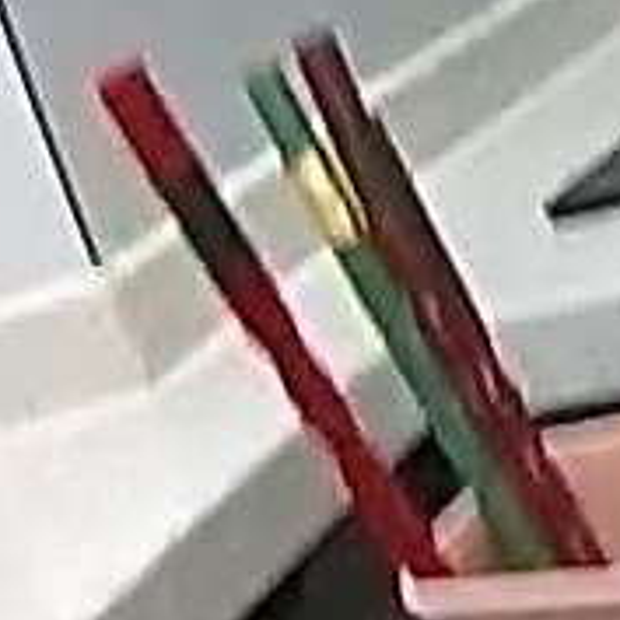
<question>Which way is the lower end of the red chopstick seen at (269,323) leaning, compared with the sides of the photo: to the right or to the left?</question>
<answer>right</answer>
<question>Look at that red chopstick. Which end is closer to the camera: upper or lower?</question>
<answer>upper</answer>
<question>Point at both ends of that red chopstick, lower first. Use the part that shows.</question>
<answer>(435,579) and (111,65)</answer>
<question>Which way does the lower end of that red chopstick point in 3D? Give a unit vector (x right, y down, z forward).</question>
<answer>[0.53, 0.81, 0.24]</answer>
